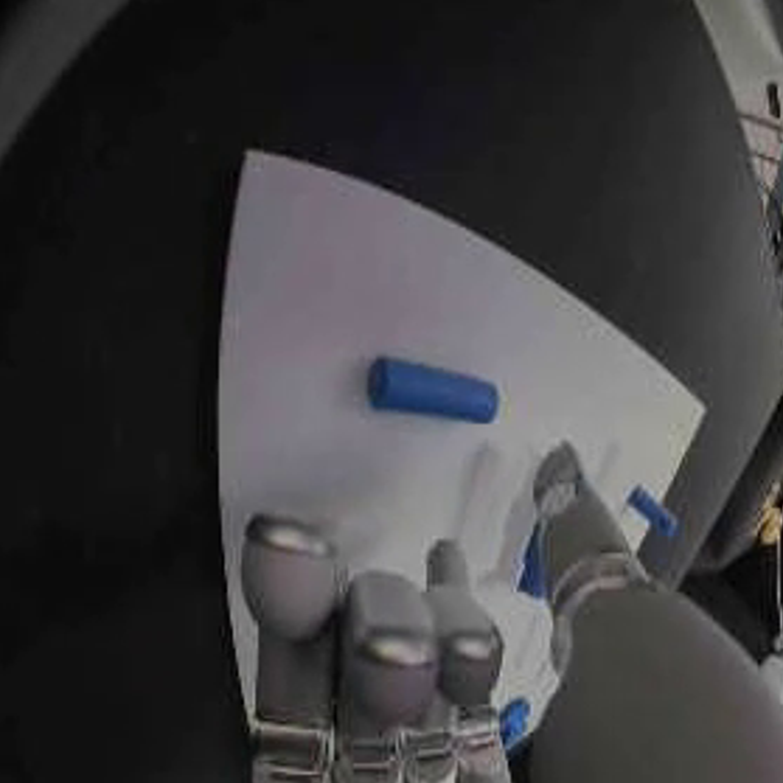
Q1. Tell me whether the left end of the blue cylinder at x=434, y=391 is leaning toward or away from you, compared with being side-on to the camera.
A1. Toward

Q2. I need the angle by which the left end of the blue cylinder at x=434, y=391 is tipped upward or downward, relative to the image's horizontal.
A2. 12° up

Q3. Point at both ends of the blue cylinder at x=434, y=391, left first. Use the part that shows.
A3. x=370, y=379 and x=496, y=405

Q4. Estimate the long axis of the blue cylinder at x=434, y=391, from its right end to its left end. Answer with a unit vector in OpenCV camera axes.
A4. [-0.88, -0.12, -0.45]

